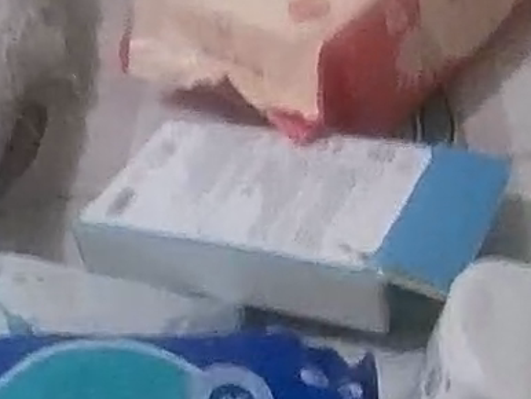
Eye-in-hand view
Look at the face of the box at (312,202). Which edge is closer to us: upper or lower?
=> The lower edge.
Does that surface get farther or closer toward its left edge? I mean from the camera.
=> Farther.
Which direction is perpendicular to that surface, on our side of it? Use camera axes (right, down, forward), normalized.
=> (-0.21, -0.81, -0.54)
